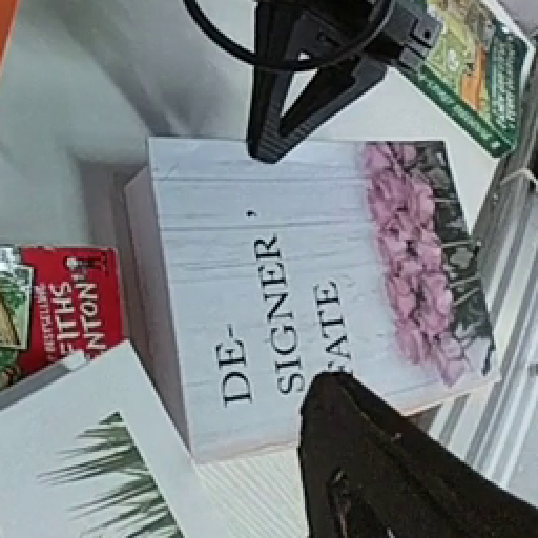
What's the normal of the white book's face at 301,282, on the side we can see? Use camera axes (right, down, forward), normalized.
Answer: x=0.60, y=-0.27, z=-0.76
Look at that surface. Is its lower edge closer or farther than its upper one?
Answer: closer
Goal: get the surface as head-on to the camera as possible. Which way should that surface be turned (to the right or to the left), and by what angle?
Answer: turn it 41 degrees left
